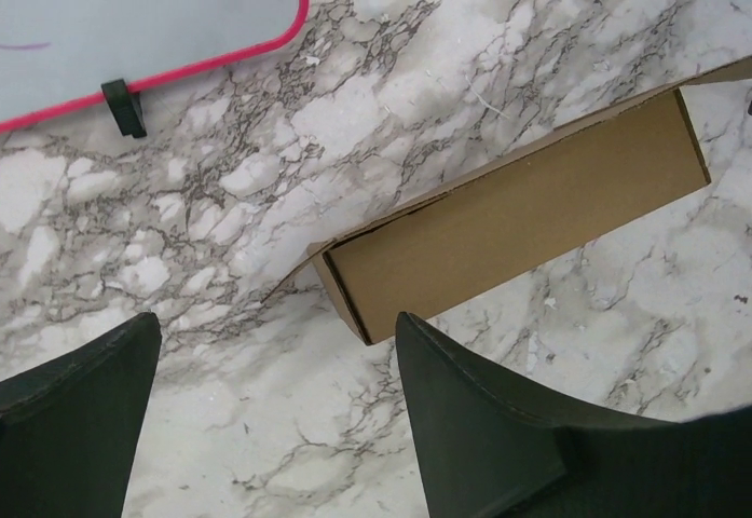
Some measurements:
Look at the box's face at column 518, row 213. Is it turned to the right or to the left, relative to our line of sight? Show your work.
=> Normal (right, down, forward): x=0.23, y=0.06, z=-0.97
Result: right
